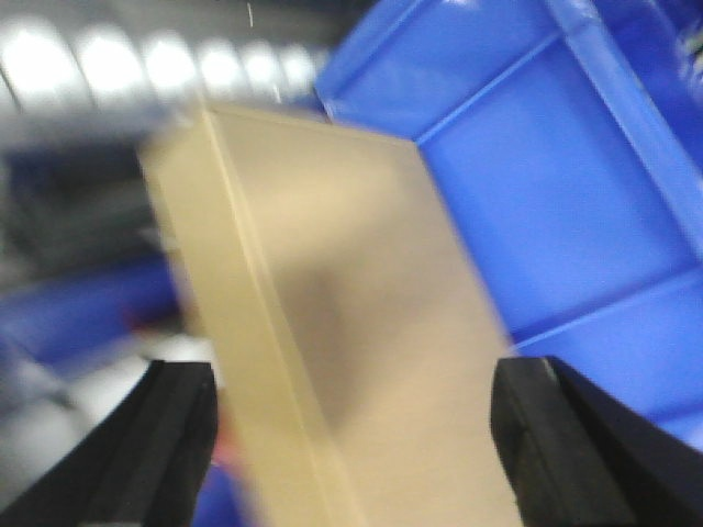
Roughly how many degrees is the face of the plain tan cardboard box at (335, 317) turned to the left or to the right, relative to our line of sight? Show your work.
Normal (right, down, forward): (0.70, -0.34, -0.63)
Result: to the right by 45°
